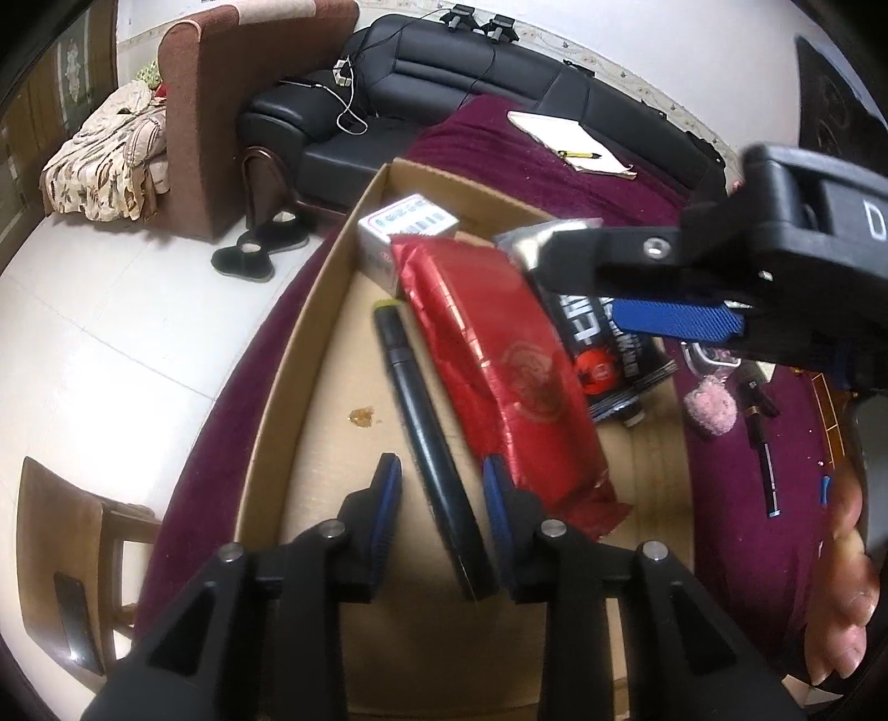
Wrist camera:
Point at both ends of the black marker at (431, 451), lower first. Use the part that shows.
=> (483, 598) and (383, 301)
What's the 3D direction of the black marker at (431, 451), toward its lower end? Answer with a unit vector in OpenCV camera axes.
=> x=0.32, y=0.88, z=-0.34
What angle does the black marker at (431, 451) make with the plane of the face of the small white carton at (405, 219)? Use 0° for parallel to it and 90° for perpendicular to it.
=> 4 degrees
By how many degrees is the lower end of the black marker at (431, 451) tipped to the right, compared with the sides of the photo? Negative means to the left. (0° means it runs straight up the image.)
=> 19
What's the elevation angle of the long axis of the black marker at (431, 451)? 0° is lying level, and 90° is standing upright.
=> 3 degrees
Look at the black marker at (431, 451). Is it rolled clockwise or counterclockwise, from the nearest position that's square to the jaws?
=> CCW
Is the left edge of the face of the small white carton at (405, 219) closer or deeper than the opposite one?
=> Closer
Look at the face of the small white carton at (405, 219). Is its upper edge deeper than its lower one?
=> Yes
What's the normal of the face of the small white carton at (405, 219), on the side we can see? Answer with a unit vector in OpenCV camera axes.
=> x=0.24, y=-0.49, z=-0.84
